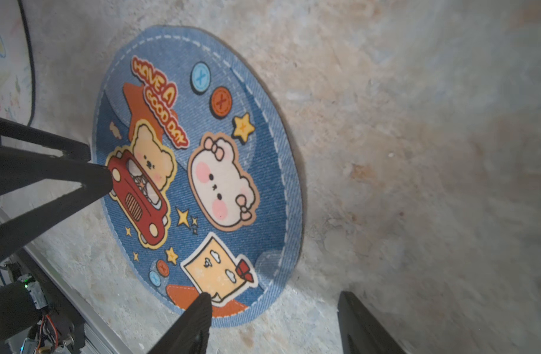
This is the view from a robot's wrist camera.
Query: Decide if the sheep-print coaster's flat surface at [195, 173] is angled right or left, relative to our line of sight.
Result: Left.
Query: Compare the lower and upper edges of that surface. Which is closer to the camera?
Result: Upper.
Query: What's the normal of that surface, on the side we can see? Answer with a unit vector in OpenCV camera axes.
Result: x=-0.44, y=0.17, z=-0.88
